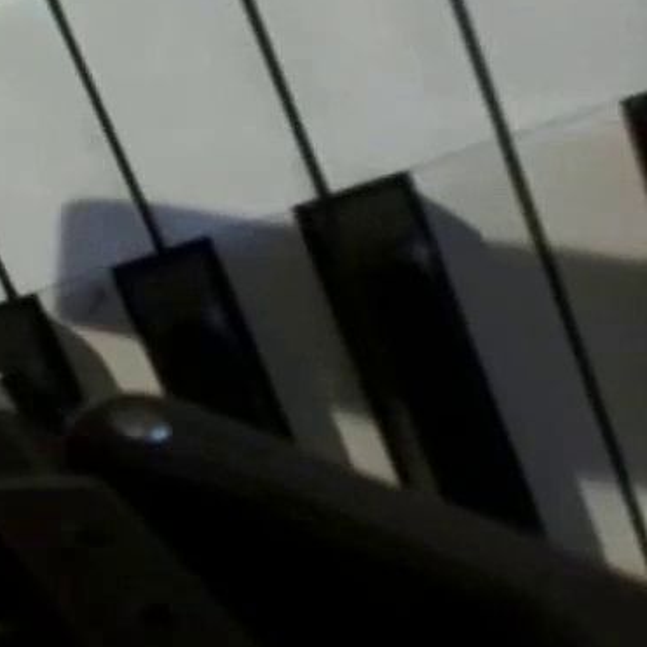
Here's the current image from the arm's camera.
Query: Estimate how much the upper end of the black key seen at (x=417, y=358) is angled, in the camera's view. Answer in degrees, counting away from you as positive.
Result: -31
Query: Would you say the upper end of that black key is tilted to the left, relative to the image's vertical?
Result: Yes
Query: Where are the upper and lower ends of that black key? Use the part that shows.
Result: (x=347, y=190) and (x=492, y=539)
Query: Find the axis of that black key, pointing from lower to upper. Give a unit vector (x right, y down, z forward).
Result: x=-0.29, y=-0.83, z=-0.48
